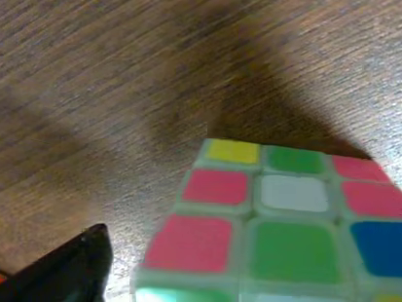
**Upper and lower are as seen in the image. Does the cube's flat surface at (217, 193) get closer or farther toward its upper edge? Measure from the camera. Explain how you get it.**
Normal (right, down, forward): (0.03, -0.87, -0.49)
Result: Farther.

